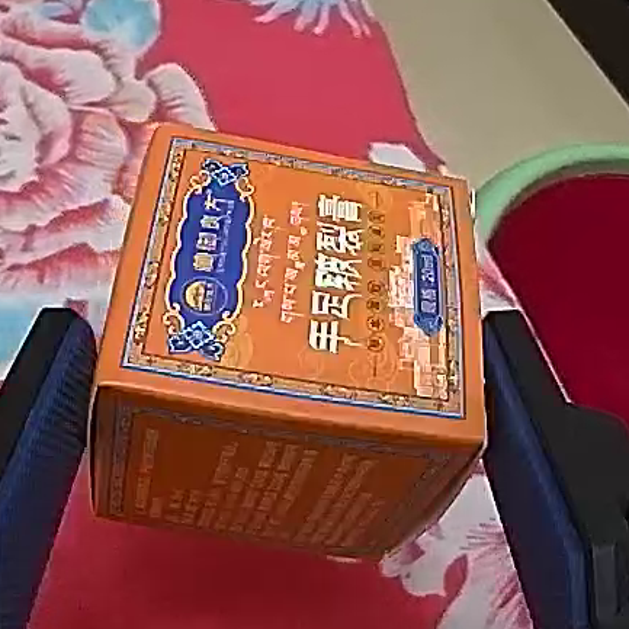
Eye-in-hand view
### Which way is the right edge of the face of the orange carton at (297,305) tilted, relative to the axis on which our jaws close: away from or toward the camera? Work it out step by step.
Normal (right, down, forward): [0.20, -0.49, -0.85]
Line between the fingertips: [1.00, 0.00, 0.04]
Result: Away.

